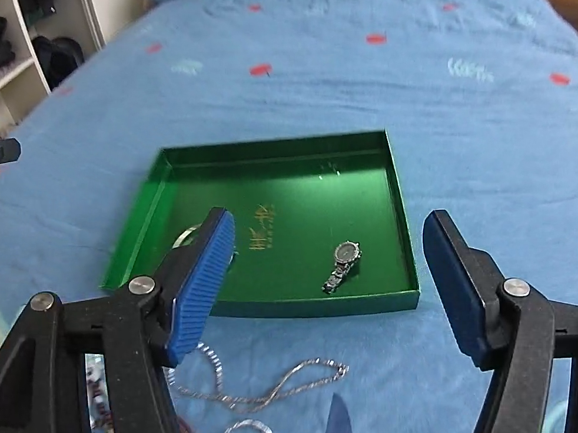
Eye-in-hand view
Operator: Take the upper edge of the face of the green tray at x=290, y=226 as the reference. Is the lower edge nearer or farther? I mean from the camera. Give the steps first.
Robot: Normal (right, down, forward): (-0.17, -0.63, -0.76)
Result: nearer
